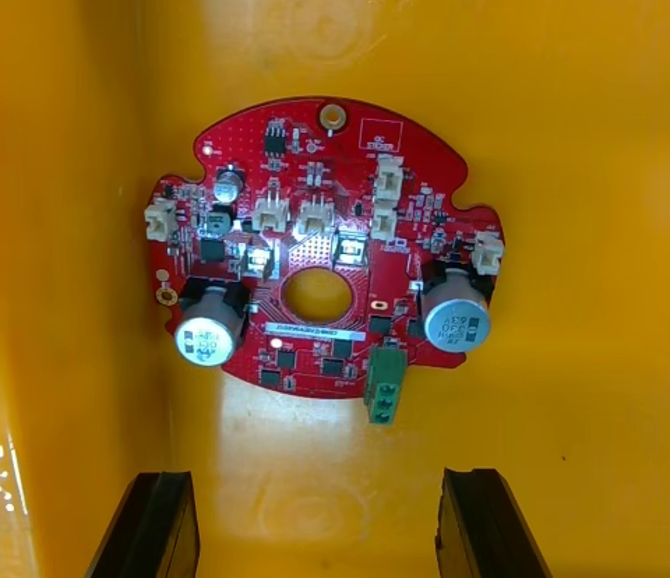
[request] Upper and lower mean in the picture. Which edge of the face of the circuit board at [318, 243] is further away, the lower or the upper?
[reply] lower
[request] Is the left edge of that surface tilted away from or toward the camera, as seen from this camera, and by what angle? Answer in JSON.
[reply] {"direction": "away", "degrees": 5}
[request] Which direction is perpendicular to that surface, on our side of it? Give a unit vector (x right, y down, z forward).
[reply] (-0.04, 0.56, -0.83)
